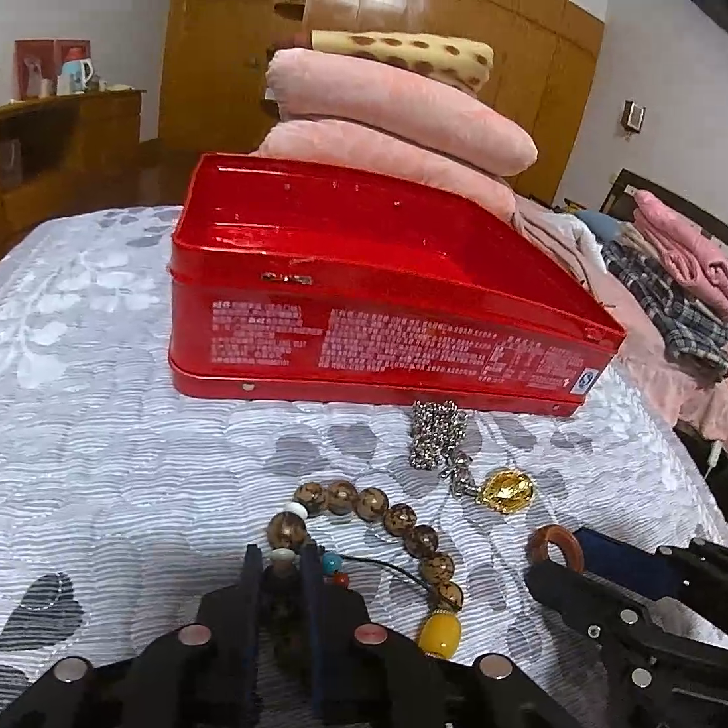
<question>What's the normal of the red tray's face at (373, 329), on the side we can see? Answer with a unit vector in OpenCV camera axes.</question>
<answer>(0.25, 0.62, -0.75)</answer>
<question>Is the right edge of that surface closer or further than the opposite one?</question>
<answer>Further</answer>
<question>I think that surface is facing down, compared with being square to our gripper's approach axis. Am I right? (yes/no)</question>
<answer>Yes</answer>
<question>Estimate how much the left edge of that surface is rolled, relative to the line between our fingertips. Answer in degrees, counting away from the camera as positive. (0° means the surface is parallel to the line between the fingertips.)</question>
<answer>-6</answer>
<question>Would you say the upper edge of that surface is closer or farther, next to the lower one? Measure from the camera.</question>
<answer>Closer</answer>
